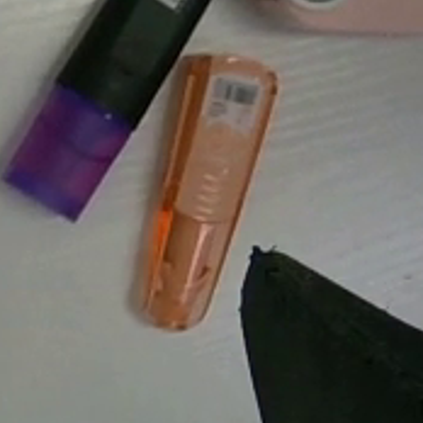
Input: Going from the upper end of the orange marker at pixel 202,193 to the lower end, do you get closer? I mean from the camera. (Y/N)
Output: N
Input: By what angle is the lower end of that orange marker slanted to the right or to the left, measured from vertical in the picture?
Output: To the left by 14°
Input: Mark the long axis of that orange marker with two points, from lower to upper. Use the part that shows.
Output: 168,329 and 237,56
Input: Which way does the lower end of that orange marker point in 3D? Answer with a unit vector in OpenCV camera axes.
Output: (-0.25, 0.95, 0.19)
